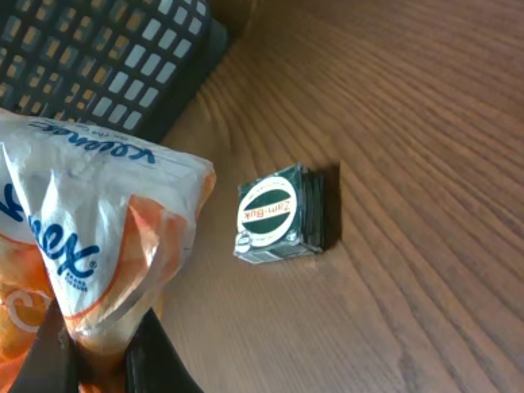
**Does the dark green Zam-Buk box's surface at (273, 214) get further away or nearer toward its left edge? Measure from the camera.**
Further away.

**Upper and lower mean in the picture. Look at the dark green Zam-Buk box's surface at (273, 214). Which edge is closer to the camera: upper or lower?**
The lower edge.

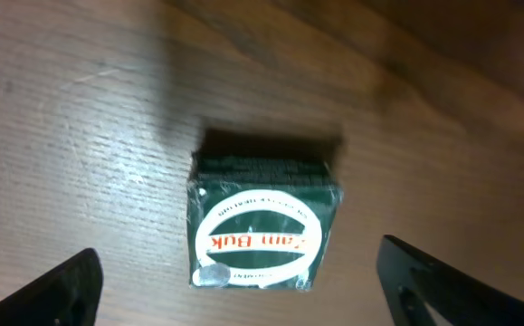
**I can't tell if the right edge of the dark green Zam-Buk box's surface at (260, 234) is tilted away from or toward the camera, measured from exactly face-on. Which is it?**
Away from the camera.

